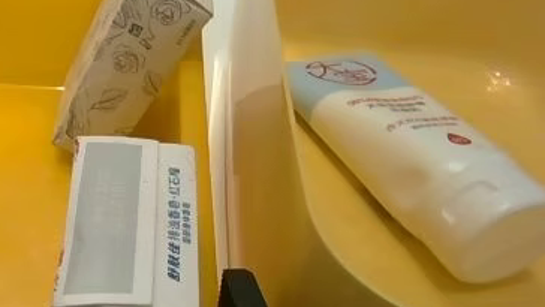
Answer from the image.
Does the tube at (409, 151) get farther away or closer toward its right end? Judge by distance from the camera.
Closer.
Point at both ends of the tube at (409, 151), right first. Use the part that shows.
(527, 266) and (305, 48)
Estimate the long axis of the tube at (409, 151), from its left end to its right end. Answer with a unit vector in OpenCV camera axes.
(0.39, 0.57, -0.73)
